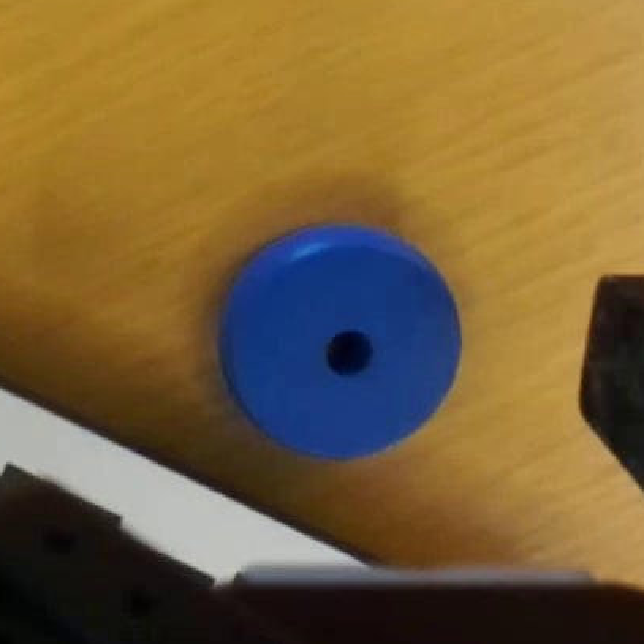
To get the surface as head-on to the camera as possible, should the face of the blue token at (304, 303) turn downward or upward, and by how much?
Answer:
Turn it upward by 20 degrees
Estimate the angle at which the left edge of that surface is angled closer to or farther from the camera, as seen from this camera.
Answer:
Closer to the camera by 12 degrees
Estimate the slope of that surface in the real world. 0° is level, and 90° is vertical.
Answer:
3 degrees
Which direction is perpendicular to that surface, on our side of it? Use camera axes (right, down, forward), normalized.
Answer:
x=0.21, y=0.35, z=-0.91
